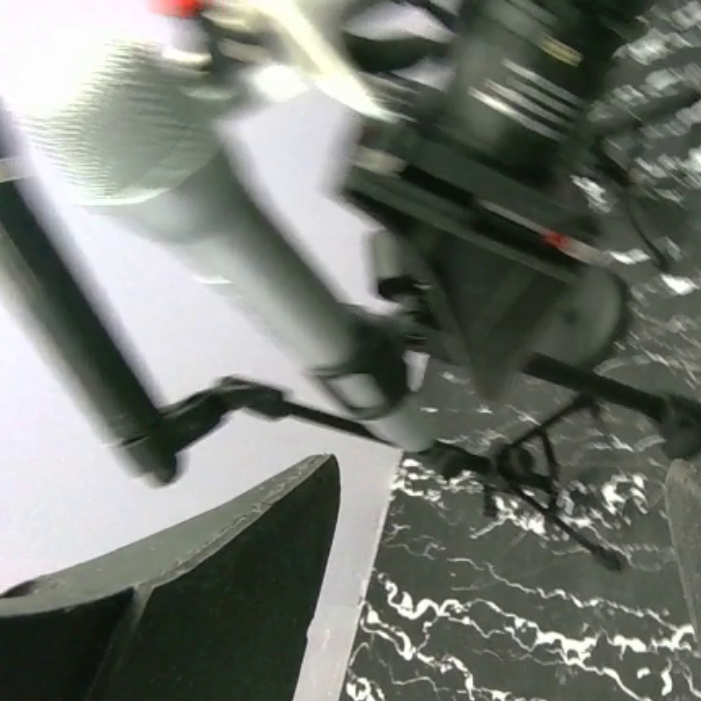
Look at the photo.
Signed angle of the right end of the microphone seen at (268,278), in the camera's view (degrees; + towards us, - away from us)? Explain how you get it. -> Ends: right (435,439); left (50,67)
Axis, left to right (right, down, forward): x=0.50, y=0.50, z=0.71
Result: -42
